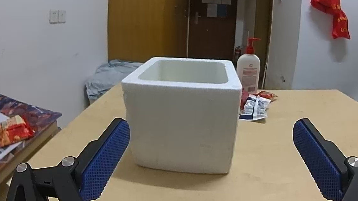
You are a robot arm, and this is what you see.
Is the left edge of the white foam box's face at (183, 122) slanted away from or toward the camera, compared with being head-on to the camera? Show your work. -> Normal (right, down, forward): x=-0.15, y=0.41, z=-0.90
Result: away
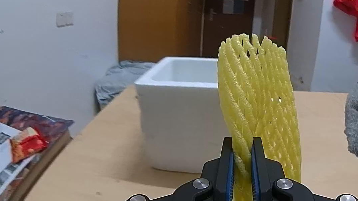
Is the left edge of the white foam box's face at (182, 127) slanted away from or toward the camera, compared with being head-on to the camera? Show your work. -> Normal (right, down, forward): x=-0.21, y=0.41, z=-0.89
Result: away
